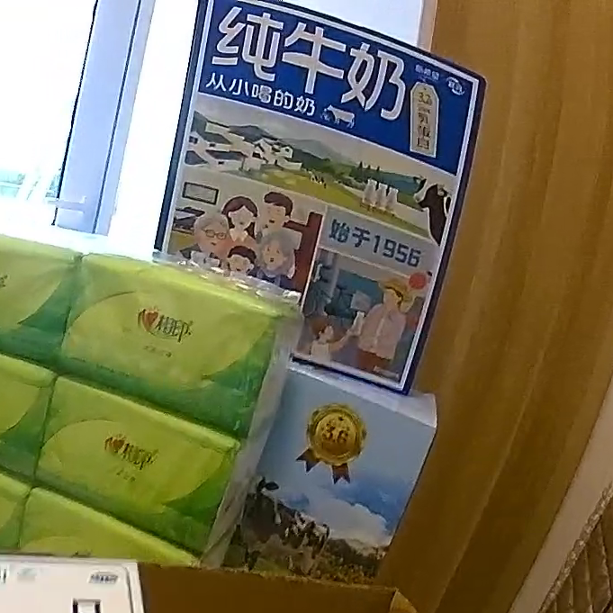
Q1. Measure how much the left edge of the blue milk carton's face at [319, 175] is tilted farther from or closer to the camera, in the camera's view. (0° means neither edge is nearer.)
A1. closer to the camera by 13 degrees

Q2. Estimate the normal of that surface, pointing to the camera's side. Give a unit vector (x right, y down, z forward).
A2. x=0.20, y=0.16, z=-0.97

